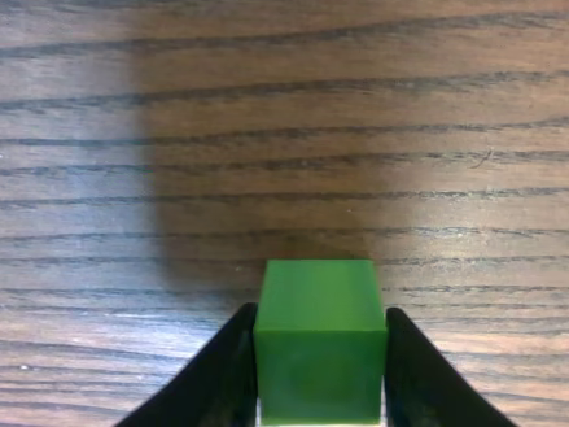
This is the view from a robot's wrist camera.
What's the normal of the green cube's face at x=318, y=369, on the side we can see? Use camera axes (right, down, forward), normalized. [-0.07, 0.29, -0.95]
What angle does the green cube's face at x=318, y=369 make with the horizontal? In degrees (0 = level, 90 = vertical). 5 degrees.
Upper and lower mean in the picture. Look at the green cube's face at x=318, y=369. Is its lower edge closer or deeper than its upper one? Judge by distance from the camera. Deeper.
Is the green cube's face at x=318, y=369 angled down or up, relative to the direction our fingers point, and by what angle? Up by 14 degrees.
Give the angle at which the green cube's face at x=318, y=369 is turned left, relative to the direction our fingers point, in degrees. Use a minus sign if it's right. -1
